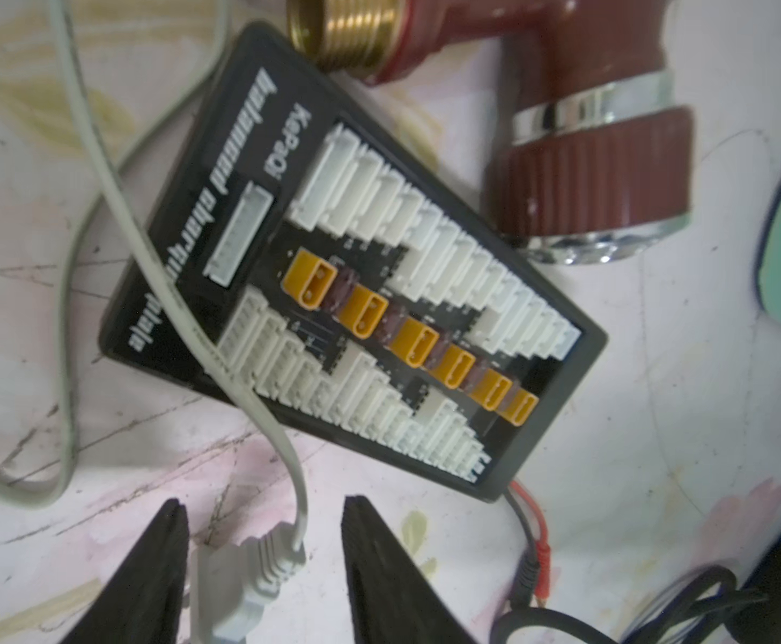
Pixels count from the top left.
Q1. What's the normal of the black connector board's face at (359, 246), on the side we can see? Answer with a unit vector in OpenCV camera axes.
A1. (0.56, 0.36, -0.75)

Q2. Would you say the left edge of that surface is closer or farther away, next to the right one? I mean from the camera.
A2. Closer.

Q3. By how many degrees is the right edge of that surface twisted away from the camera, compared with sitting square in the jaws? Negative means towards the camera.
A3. 16

